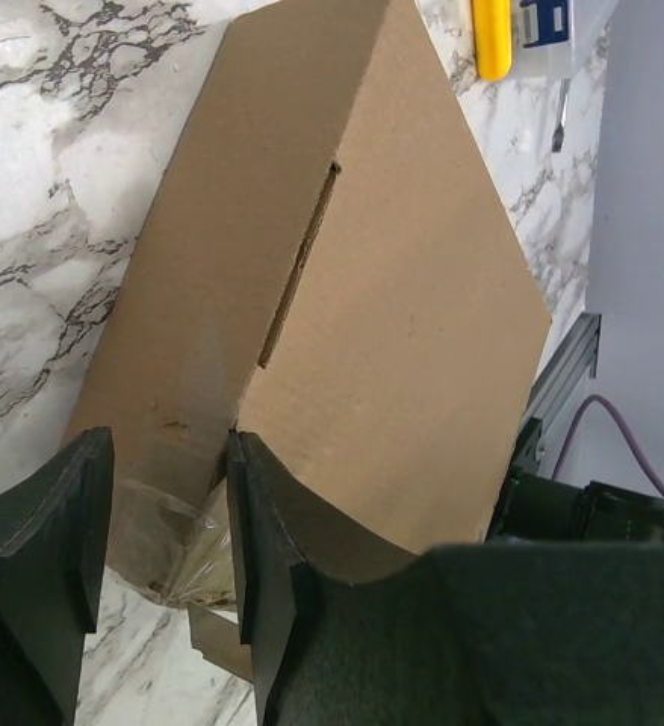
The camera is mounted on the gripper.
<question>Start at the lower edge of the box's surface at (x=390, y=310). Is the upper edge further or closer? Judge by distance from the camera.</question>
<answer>closer</answer>
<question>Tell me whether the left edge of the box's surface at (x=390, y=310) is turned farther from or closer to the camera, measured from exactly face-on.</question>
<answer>closer</answer>
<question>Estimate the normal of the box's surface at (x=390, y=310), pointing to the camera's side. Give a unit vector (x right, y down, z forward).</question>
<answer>[0.83, 0.20, -0.52]</answer>
